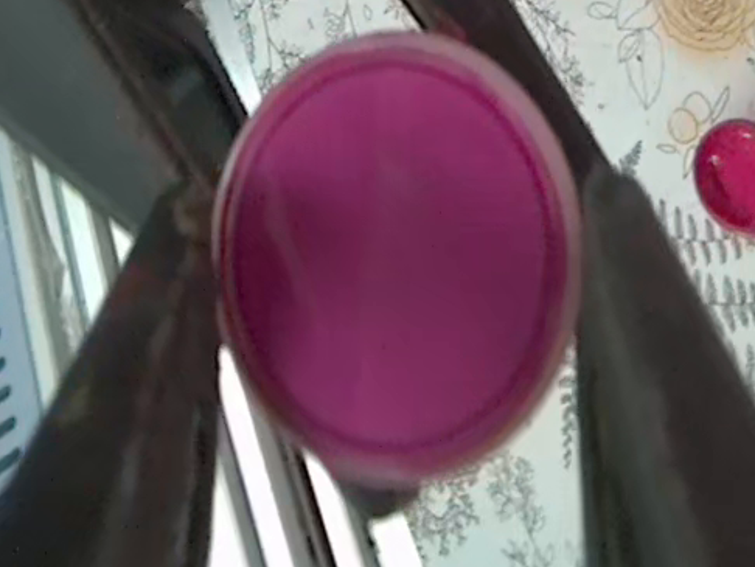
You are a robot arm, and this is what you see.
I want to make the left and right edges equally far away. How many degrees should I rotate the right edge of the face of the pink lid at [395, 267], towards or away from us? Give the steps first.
Normal (right, down, forward): [-0.13, 0.21, -0.97]
Result: turn it 7° away from us
